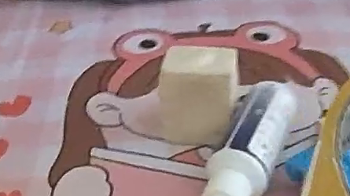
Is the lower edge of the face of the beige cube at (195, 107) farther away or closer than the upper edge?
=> Farther away
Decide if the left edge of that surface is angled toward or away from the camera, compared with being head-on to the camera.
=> Away from the camera
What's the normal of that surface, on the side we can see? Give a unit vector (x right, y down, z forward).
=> (-0.16, 0.52, -0.84)
